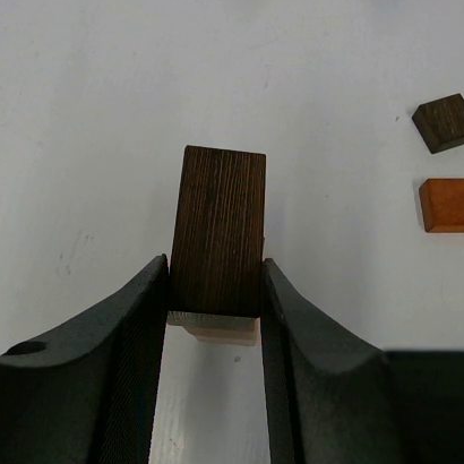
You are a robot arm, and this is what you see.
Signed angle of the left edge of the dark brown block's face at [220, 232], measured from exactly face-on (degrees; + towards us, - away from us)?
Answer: 3
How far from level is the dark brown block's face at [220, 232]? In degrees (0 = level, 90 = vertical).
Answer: 5°
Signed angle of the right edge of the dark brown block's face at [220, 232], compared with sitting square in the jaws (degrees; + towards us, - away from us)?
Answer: -4
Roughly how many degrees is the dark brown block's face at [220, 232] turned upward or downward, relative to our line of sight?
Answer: 19° up
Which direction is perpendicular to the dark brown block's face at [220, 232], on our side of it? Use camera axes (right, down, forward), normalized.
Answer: (0.07, -0.33, -0.94)
